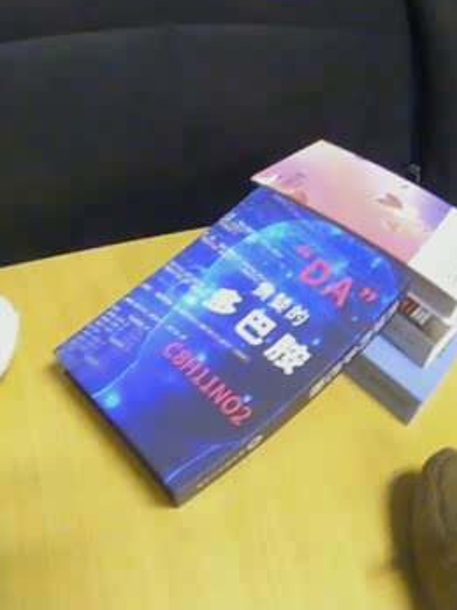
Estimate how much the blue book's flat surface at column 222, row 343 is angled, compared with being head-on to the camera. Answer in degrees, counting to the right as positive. -4
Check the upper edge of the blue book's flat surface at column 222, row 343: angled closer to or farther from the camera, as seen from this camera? farther
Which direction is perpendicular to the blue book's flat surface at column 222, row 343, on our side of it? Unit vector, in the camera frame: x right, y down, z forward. [-0.07, -0.61, -0.79]
